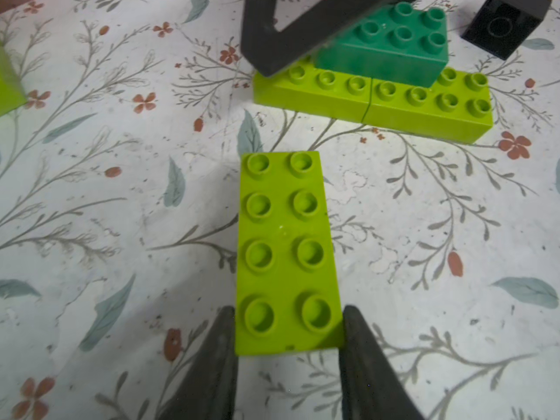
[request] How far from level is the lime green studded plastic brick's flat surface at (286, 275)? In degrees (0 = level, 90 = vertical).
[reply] 7°
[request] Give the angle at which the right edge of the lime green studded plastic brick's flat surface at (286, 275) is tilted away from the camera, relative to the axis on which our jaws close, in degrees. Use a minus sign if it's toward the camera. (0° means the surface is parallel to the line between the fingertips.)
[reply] 1
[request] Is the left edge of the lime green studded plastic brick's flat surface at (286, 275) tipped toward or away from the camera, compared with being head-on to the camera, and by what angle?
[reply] 0°
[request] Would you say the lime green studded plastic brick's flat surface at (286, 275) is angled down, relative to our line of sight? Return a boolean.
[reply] False
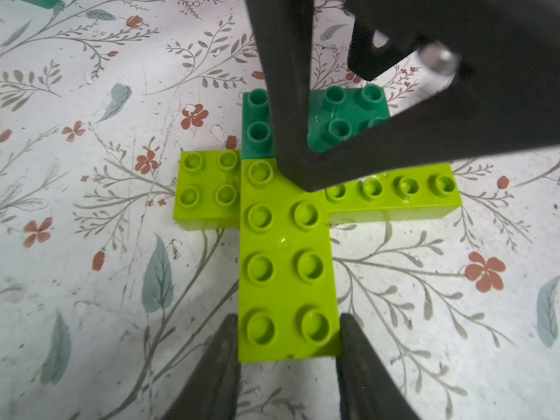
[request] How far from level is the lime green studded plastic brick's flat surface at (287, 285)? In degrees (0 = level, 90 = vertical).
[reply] 1°
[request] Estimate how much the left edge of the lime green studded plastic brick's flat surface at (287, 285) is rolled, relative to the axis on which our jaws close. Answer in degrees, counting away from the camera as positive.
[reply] -1
